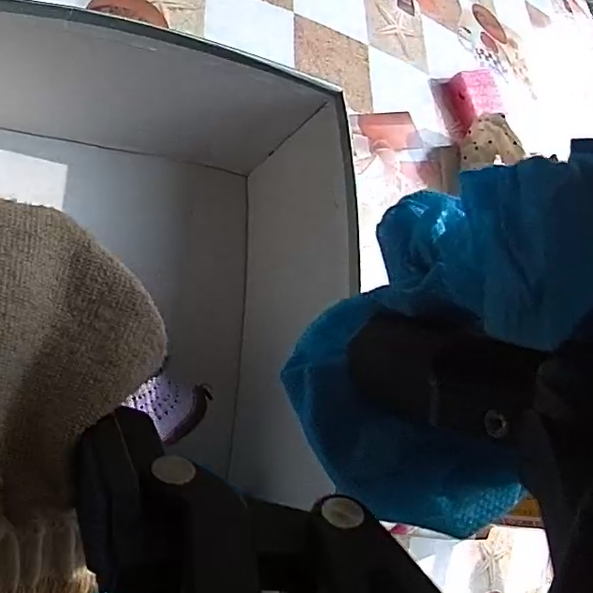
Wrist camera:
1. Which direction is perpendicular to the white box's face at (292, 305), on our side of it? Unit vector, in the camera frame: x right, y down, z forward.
x=-0.85, y=-0.13, z=-0.51
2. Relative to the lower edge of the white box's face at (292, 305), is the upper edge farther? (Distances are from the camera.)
yes
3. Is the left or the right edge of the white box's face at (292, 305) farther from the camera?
left
